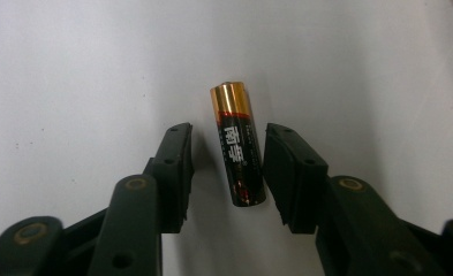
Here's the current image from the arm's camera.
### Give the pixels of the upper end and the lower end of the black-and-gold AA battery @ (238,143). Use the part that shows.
(225,83) and (252,205)

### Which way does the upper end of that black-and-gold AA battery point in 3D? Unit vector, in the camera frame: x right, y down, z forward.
(-0.21, -0.98, -0.01)

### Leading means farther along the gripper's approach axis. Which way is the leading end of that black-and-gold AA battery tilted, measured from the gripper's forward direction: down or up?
up

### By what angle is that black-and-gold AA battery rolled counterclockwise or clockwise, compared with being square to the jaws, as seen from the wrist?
13° counterclockwise

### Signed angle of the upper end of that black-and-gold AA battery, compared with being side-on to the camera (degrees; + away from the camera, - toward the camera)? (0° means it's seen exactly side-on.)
-3

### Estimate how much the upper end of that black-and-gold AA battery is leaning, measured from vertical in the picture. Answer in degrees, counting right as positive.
-12

